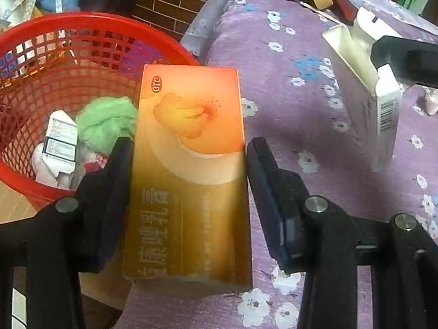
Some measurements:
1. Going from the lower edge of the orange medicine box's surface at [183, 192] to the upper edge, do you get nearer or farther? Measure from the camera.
Farther
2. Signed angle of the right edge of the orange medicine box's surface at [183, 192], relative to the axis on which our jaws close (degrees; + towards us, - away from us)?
-6
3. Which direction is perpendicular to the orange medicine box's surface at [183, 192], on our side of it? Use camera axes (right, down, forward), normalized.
[0.19, -0.40, -0.90]
